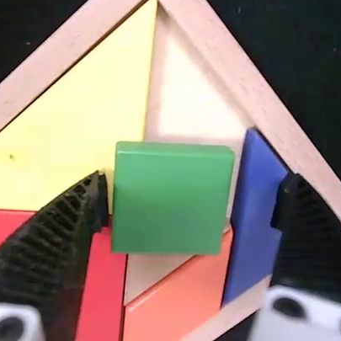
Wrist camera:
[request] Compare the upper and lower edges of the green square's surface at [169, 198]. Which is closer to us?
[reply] upper
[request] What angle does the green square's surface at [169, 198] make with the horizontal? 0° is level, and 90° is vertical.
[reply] 2 degrees
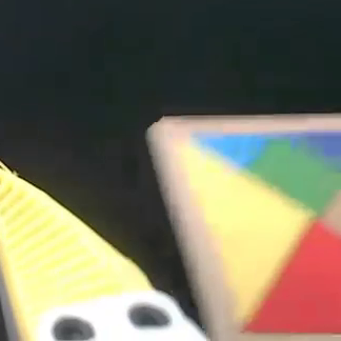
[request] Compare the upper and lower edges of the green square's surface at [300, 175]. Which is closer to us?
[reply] lower
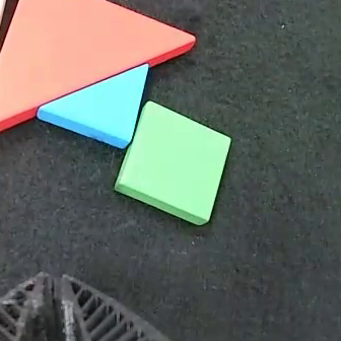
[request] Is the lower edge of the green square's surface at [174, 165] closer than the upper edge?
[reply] yep
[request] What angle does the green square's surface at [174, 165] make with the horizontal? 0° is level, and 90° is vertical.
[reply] 3 degrees
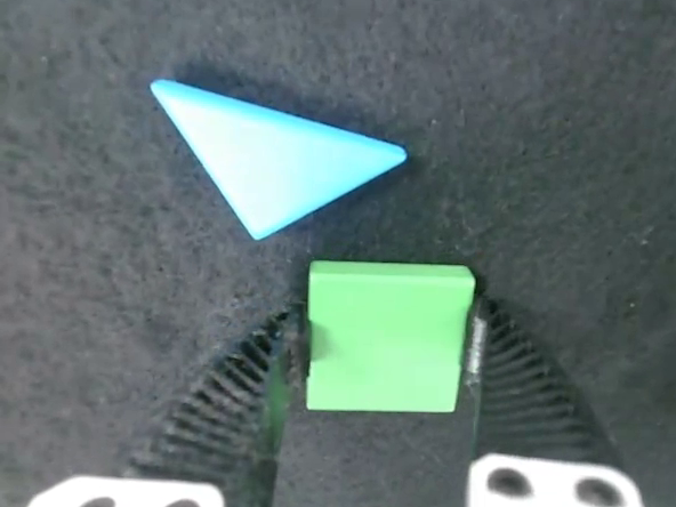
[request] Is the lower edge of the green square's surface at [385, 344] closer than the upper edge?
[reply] nope
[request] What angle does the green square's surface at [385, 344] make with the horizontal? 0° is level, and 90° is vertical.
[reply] 2 degrees
